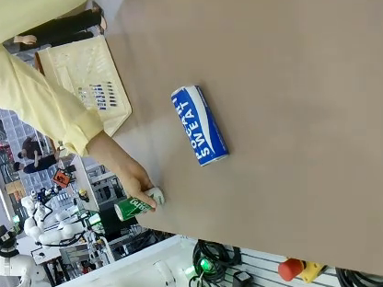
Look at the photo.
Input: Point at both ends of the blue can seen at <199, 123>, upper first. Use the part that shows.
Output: <183, 87> and <214, 161>
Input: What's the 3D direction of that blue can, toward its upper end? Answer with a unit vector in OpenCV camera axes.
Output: x=-0.38, y=-0.92, z=0.12
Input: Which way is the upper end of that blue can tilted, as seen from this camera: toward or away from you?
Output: away
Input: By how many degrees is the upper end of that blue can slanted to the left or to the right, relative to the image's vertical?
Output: left by 23°
